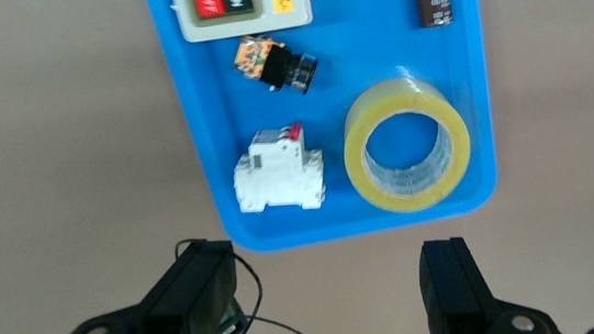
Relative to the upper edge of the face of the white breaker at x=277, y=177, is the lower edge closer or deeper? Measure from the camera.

deeper

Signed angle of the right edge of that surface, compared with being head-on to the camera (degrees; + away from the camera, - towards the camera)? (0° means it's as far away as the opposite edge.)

-4

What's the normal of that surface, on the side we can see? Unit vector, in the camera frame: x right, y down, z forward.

x=-0.02, y=0.40, z=-0.91

